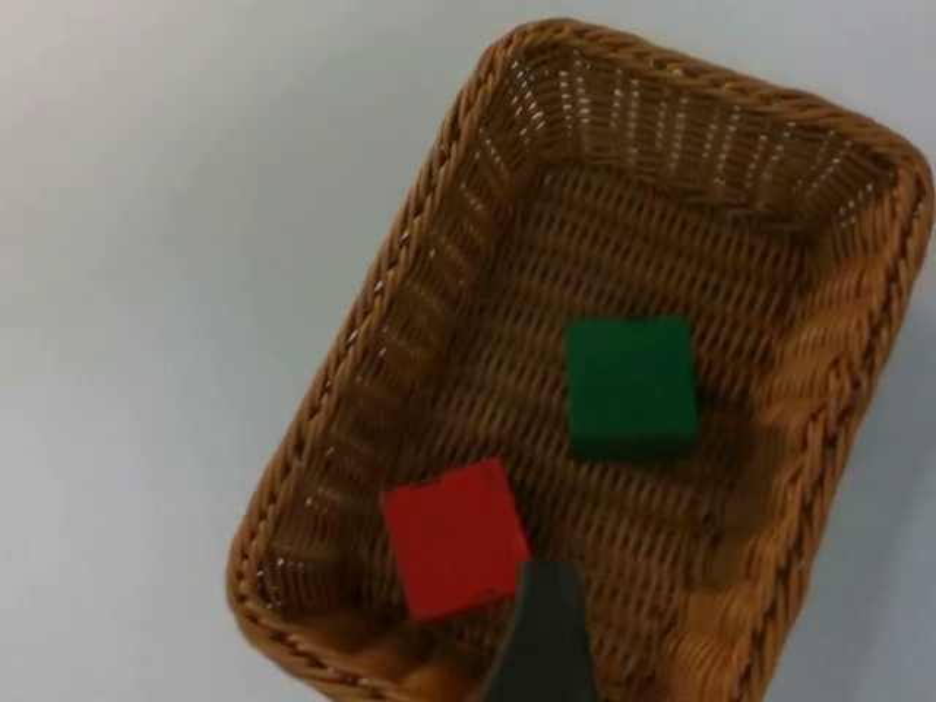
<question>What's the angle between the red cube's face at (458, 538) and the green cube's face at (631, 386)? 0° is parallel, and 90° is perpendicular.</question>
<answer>2 degrees</answer>
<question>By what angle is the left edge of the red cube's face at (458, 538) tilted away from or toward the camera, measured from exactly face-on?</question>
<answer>away by 6 degrees</answer>
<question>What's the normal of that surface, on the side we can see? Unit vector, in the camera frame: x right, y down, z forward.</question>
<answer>(-0.10, -0.30, -0.95)</answer>
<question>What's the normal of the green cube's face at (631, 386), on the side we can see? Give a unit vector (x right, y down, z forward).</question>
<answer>(-0.12, -0.31, -0.94)</answer>
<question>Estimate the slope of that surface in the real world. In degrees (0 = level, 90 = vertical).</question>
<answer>2 degrees</answer>
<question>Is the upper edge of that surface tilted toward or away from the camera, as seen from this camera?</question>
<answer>away</answer>
